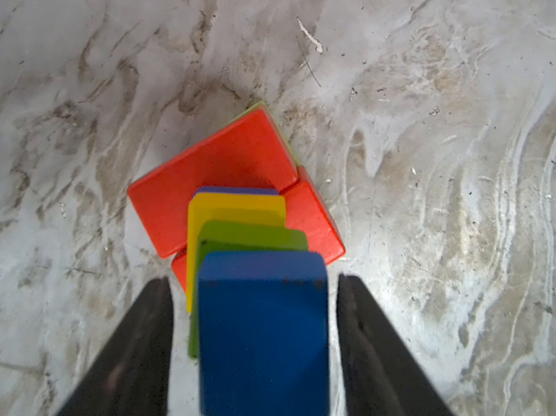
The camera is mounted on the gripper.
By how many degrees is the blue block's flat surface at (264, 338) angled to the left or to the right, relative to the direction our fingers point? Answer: left by 5°
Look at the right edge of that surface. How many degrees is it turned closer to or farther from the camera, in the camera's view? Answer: closer by 3°
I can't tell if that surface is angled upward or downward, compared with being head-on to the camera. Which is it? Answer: down
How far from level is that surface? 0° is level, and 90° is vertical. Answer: 4°
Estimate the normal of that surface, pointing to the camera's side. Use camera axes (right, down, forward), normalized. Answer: [-0.01, 0.23, -0.97]
